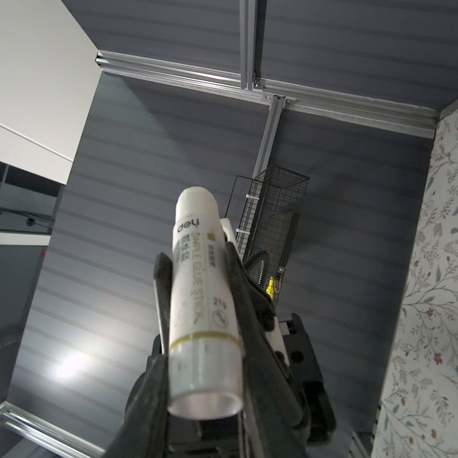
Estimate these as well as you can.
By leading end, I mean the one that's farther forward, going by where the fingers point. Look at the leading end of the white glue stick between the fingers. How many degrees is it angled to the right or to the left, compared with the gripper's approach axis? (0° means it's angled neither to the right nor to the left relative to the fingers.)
left by 4°
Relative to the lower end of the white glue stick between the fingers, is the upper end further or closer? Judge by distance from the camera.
further
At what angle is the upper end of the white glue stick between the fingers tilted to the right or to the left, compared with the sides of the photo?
left by 3°
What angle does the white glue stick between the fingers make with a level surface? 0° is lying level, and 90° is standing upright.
22°
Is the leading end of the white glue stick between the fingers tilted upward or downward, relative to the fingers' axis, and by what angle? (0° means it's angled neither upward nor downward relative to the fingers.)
up by 19°
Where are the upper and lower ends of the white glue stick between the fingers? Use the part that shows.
(195, 186) and (208, 419)
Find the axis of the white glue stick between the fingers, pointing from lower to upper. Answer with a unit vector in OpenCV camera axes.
[-0.13, -0.74, 0.66]
